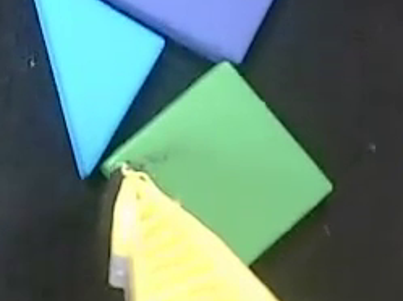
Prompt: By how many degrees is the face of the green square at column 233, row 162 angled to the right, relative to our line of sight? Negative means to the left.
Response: 18

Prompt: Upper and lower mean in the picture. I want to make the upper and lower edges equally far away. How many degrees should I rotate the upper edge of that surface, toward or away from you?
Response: Turn it toward me by 4 degrees.

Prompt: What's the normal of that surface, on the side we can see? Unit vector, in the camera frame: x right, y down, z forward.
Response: x=0.27, y=-0.08, z=-0.96

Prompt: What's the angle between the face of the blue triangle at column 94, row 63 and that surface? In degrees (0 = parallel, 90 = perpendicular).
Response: 3 degrees.

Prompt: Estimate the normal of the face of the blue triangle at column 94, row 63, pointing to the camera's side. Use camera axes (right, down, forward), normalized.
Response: x=0.22, y=-0.06, z=-0.97

